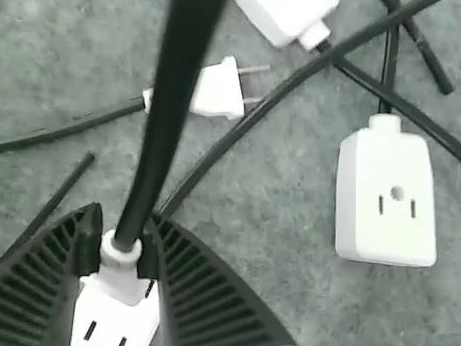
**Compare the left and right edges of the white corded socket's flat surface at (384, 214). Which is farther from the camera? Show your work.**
Normal (right, down, forward): x=0.18, y=-0.20, z=-0.96
Result: The right edge

